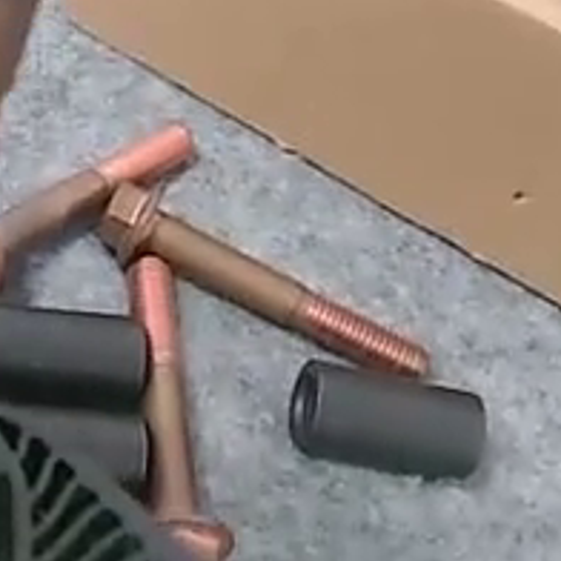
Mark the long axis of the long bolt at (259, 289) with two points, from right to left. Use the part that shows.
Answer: (424, 376) and (104, 209)
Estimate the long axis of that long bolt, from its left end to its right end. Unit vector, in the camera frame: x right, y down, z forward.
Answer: x=0.87, y=0.46, z=0.17
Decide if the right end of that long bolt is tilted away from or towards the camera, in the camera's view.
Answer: away
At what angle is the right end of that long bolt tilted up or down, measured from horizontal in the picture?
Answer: down by 27°
